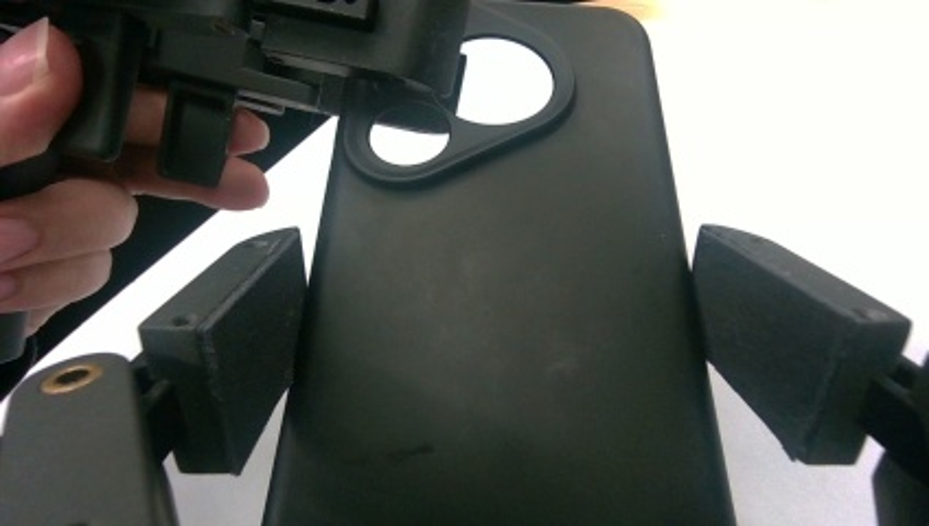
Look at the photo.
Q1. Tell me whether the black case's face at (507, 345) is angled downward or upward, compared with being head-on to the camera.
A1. Upward.

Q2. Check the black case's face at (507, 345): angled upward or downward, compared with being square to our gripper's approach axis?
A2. Upward.

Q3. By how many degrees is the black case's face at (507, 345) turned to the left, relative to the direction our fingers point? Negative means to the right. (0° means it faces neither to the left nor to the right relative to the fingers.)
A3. 2

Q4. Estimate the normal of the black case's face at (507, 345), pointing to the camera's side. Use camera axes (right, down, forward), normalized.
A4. (-0.01, -0.39, -0.92)

